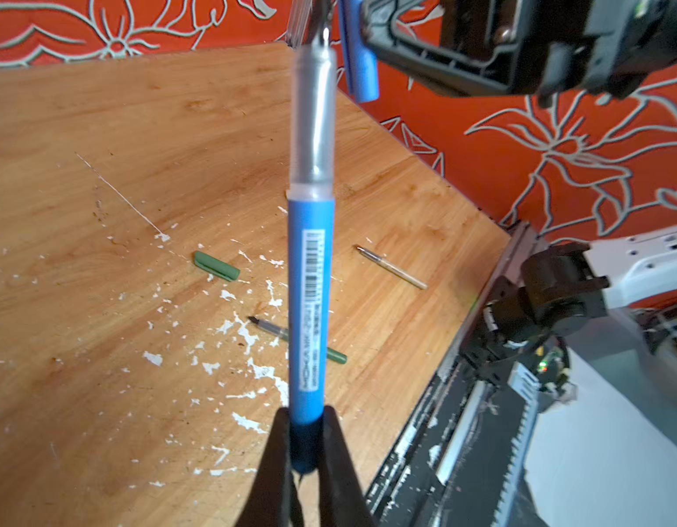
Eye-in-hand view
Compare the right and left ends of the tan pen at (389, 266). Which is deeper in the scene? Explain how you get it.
Ends: left (354, 246); right (426, 288)
Axis, right to left (right, down, forward): (-0.87, -0.49, -0.09)
Result: the right end
